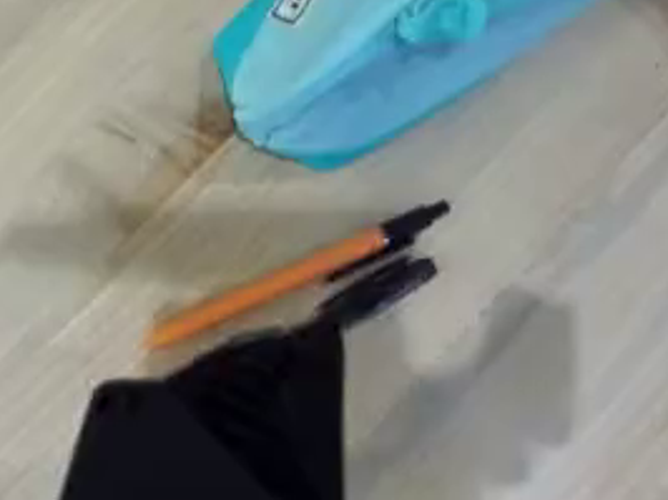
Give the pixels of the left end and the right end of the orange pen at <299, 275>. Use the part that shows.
<144, 340> and <451, 211>
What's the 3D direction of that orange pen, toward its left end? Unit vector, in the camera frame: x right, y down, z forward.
x=-0.92, y=0.39, z=-0.11
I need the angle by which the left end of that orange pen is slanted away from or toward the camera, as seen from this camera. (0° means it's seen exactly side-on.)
Toward by 4°
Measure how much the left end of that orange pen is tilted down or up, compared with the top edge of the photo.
Down by 23°
